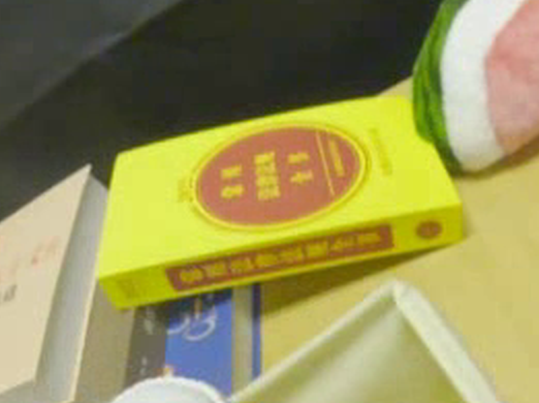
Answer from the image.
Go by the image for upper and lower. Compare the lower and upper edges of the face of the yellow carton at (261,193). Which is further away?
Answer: The upper edge
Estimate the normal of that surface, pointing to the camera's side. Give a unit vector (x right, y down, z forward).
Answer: [-0.22, -0.71, -0.67]
